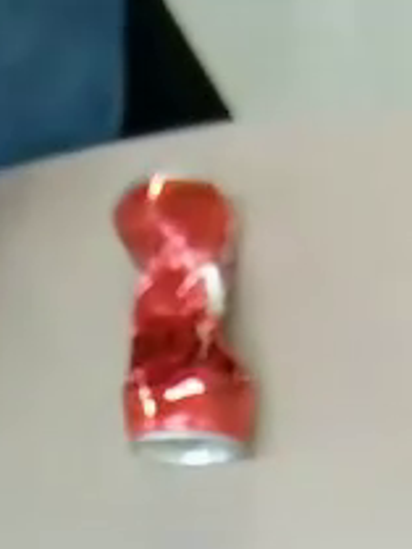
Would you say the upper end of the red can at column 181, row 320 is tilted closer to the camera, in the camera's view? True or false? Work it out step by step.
Ends: upper column 174, row 176; lower column 184, row 464
Axis, lower to upper (right, down, forward): x=-0.03, y=-0.90, z=0.43
Result: False.
